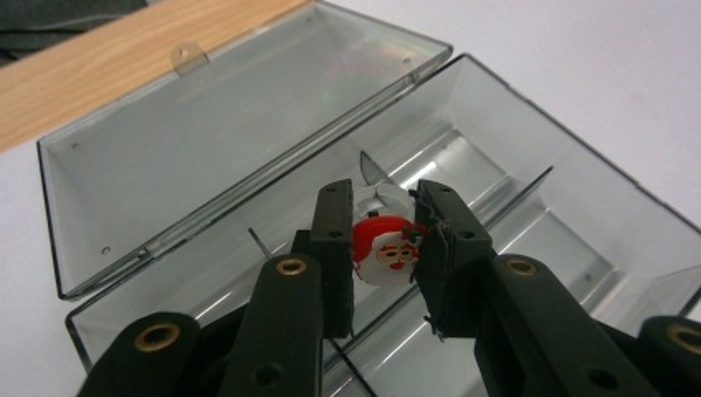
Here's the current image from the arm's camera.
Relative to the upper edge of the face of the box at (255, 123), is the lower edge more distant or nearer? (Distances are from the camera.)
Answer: nearer
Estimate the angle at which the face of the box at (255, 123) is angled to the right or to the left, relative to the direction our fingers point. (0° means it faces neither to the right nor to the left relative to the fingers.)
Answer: 0 degrees
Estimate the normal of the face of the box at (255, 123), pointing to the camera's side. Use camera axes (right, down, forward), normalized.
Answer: (0.00, -0.44, -0.90)
